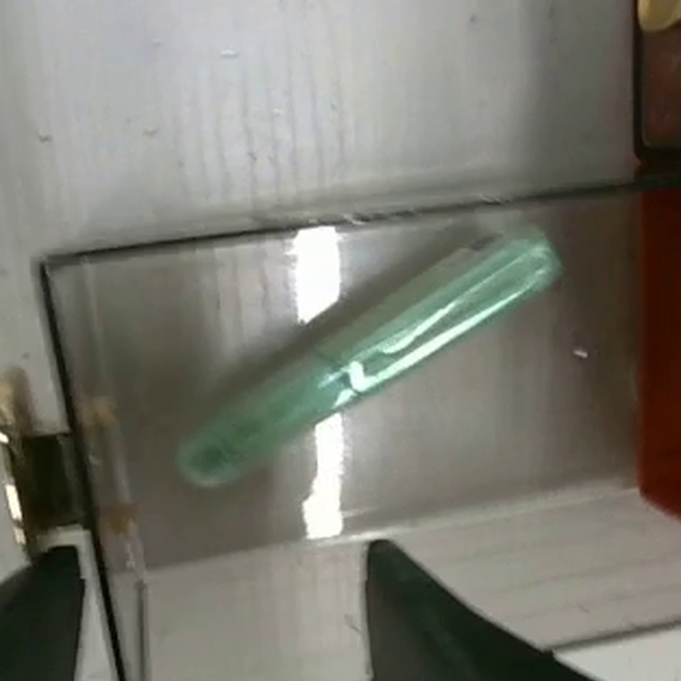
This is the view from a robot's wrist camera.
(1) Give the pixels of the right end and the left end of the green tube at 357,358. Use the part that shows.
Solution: 546,238 and 181,471
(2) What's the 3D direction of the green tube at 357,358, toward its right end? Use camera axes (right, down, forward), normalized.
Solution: [0.83, -0.53, 0.17]
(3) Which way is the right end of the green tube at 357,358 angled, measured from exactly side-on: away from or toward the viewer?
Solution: away from the viewer
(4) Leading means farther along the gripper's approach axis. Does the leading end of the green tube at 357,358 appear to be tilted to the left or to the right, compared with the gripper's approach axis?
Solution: to the right
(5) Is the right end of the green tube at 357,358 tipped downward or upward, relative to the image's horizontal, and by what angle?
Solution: upward by 33°
